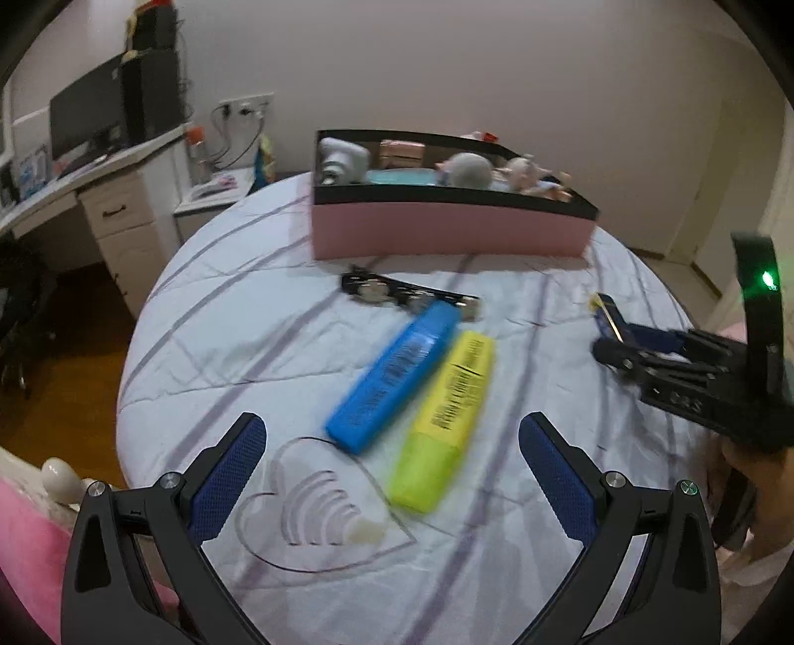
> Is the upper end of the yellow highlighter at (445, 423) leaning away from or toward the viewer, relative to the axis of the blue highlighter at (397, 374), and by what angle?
away by 4°
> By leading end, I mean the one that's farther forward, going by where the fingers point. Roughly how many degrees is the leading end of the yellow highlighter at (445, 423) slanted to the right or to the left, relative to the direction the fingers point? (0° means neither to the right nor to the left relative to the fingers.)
right by 29°
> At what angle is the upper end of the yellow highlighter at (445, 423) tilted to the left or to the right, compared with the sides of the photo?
right by 23°
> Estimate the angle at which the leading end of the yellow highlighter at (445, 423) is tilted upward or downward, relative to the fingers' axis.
up by 27°
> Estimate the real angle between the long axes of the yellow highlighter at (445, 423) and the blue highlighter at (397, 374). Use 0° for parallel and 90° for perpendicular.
9°
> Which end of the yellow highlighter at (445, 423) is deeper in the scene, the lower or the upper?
upper
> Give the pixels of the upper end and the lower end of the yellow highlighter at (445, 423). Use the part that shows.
(480, 333) and (405, 511)
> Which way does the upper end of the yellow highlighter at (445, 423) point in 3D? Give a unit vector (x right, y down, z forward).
x=0.42, y=-0.60, z=0.69
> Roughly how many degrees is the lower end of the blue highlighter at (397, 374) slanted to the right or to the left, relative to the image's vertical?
left by 39°
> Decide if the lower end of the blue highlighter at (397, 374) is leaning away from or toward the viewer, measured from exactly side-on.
toward
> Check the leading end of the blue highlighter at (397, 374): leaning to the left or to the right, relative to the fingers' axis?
right
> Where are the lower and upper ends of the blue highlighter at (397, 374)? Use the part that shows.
(337, 445) and (455, 301)
